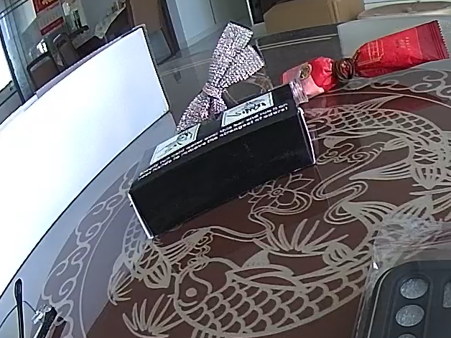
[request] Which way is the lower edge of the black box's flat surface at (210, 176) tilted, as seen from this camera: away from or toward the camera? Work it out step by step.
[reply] Normal (right, down, forward): (0.00, 0.35, -0.93)
Result: away from the camera
